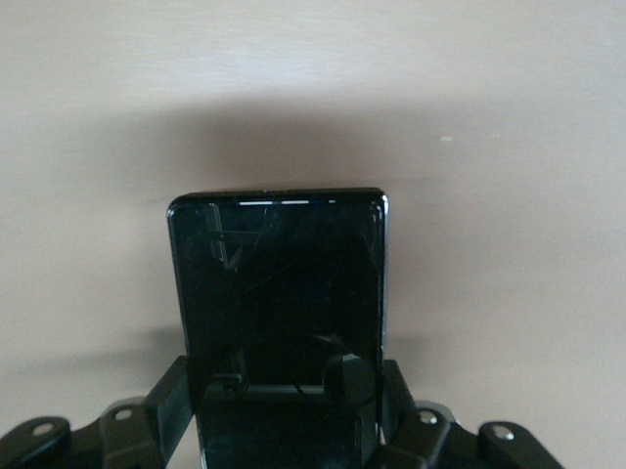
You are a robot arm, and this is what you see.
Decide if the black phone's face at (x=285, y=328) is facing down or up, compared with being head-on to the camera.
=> Down.
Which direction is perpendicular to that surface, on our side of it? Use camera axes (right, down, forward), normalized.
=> [-0.03, 0.22, -0.97]
